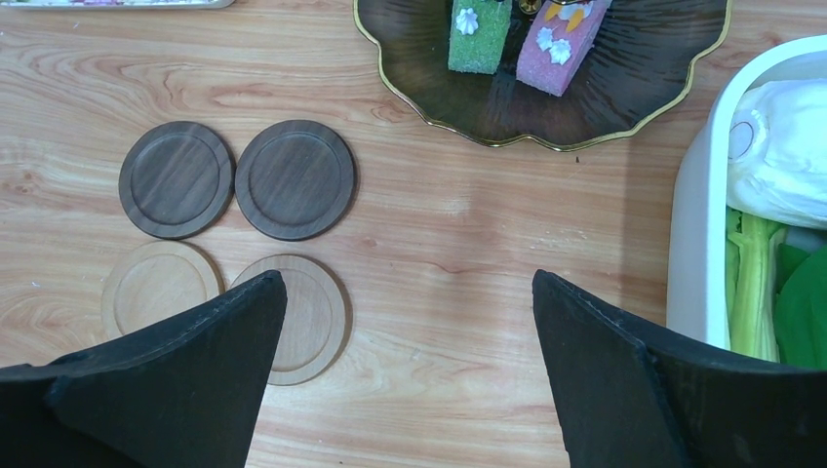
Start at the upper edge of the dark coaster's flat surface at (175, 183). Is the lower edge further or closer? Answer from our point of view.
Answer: closer
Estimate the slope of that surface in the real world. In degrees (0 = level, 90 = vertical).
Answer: 1 degree
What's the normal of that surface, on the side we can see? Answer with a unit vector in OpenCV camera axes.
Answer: [-0.06, -0.14, -0.99]
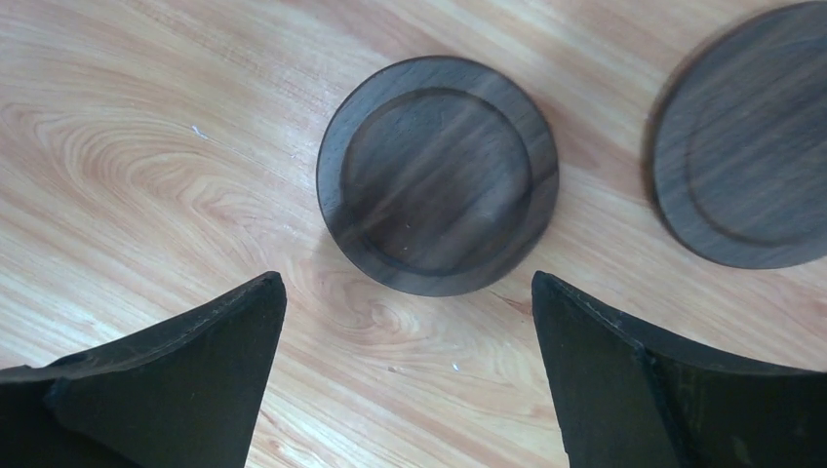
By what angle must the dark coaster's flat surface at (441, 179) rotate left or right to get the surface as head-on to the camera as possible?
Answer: turn it right by 1 degree
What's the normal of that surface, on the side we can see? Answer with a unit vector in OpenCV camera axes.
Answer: [-0.08, 0.30, -0.95]
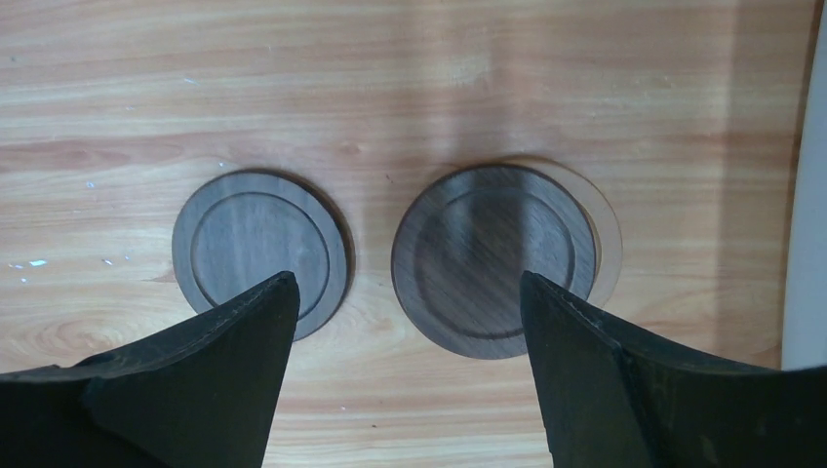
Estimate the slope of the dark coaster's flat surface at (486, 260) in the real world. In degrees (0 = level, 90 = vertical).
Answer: 3 degrees
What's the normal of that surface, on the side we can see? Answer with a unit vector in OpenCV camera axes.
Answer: [-0.02, 0.17, -0.98]
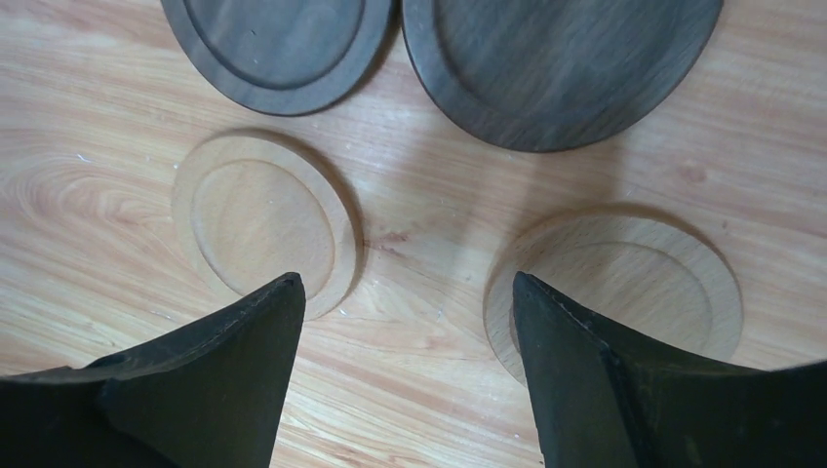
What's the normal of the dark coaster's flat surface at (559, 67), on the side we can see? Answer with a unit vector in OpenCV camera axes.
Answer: [-0.26, 0.36, -0.90]
